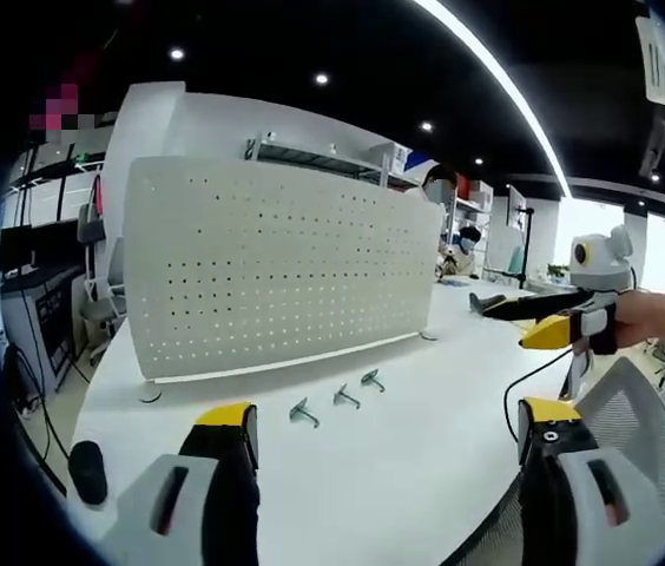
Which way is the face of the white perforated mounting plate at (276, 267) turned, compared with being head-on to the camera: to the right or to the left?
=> to the right
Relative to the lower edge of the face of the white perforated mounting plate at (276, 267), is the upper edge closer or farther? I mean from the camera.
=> closer
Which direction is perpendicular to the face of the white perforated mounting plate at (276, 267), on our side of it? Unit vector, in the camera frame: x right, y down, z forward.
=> x=0.49, y=0.21, z=-0.84
